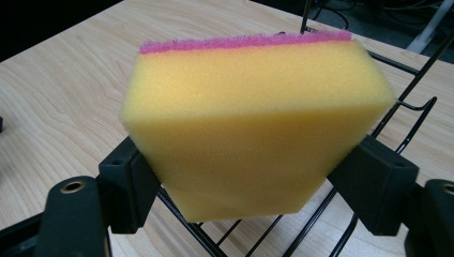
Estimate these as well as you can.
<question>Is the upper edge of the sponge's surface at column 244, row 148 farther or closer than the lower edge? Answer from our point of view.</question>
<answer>Closer</answer>
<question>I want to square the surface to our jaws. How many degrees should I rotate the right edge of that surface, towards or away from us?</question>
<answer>Turn it towards us by 3°</answer>
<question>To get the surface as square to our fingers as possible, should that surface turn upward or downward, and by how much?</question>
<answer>Turn it upward by 38°</answer>
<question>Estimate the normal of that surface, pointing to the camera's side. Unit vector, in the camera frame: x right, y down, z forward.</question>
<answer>[0.06, 0.82, -0.56]</answer>
